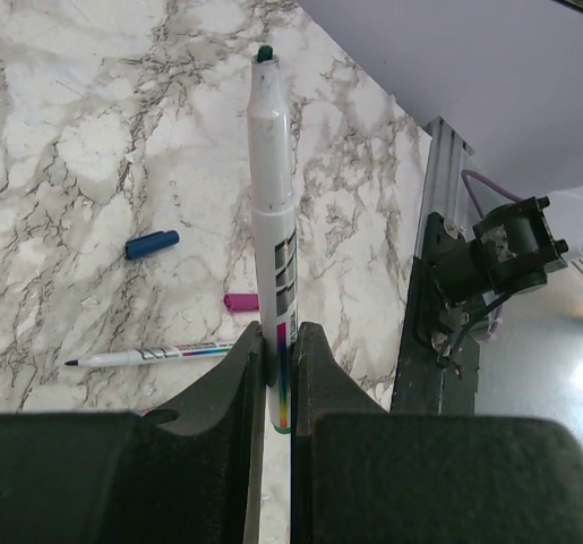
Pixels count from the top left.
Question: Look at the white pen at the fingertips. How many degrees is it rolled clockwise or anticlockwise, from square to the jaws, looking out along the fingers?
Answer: 0°

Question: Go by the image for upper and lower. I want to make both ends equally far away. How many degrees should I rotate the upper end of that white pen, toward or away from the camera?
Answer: turn it away from the camera by 42°

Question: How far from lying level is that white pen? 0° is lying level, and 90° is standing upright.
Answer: 47°

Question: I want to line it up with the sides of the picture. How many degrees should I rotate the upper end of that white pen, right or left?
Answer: turn it right by 3°

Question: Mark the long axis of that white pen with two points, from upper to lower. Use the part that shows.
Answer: (266, 45) and (283, 433)

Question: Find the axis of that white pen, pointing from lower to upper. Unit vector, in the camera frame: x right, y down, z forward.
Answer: (-0.01, -0.79, -0.62)

